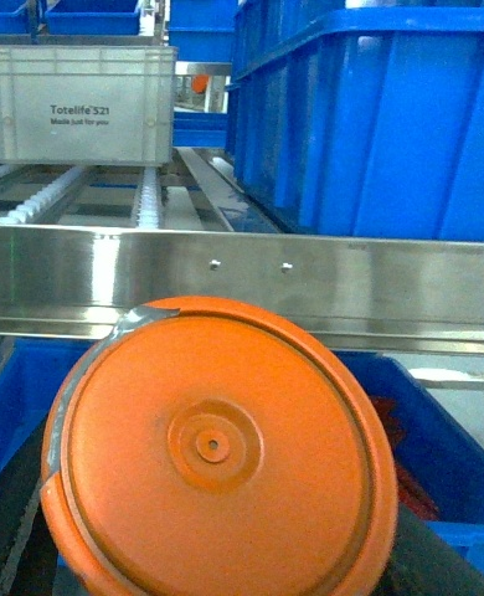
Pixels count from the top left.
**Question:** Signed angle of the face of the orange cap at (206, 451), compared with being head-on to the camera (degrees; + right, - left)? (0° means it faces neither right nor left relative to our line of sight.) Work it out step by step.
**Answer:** Normal (right, down, forward): (0.22, -0.25, -0.94)
Result: 9

